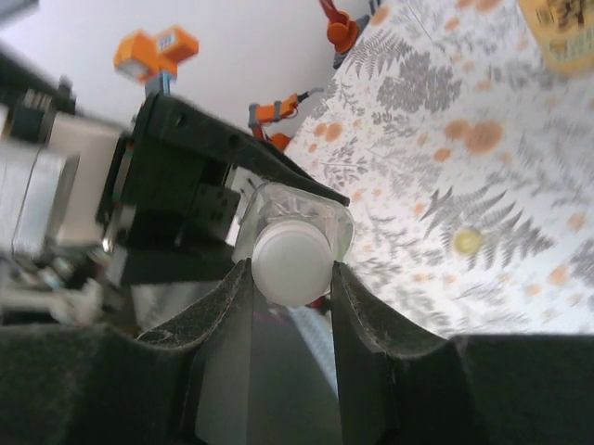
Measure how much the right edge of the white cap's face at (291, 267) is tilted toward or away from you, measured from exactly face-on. 1° away
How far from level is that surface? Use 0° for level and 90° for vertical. 52°
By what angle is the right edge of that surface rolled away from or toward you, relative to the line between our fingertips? 2° away
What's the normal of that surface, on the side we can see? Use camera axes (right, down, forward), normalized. [0.03, -0.01, -1.00]
